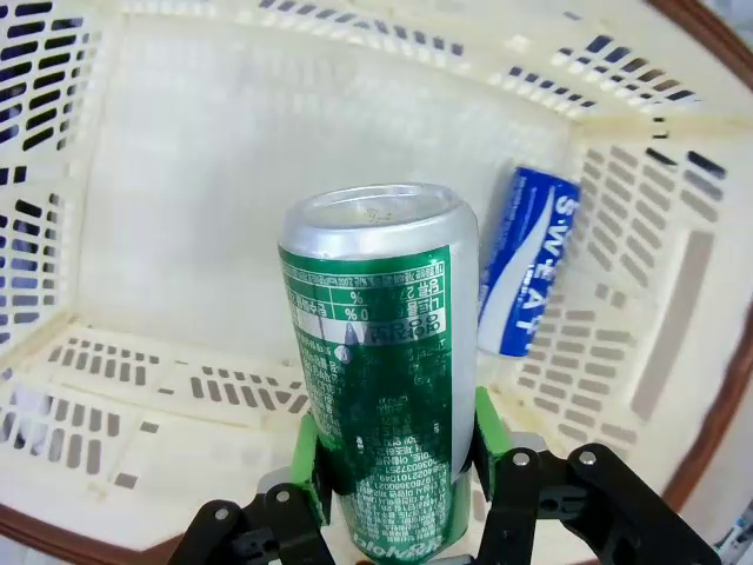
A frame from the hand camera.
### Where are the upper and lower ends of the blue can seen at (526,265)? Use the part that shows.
(550,173) and (498,355)

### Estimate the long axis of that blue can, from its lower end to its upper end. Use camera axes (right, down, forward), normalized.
(0.23, -0.95, -0.20)

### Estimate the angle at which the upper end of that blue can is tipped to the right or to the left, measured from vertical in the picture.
Right by 16°.

